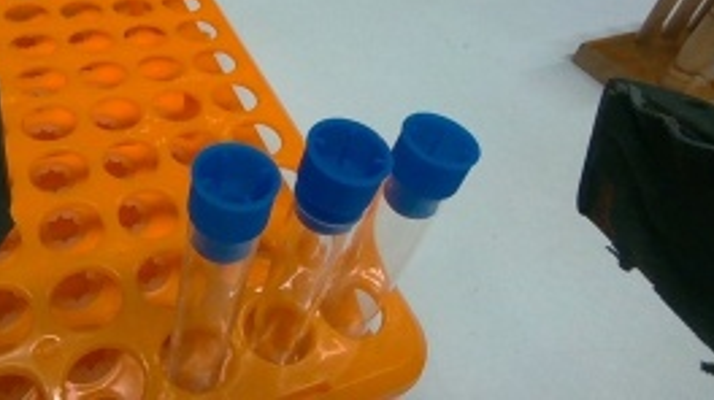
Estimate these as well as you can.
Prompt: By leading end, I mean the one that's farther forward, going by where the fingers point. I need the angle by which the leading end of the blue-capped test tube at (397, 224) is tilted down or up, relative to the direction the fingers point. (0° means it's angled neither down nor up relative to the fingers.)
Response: 69 degrees down

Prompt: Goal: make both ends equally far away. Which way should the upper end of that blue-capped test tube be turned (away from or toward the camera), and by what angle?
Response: turn it 48 degrees away from the camera

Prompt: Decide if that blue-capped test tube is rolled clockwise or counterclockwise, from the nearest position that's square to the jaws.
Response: clockwise

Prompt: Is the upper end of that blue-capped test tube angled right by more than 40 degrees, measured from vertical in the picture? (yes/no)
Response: no

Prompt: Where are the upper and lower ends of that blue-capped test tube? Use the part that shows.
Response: (452, 121) and (339, 330)

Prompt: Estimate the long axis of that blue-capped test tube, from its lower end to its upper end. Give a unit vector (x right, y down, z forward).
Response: x=0.29, y=-0.63, z=-0.72

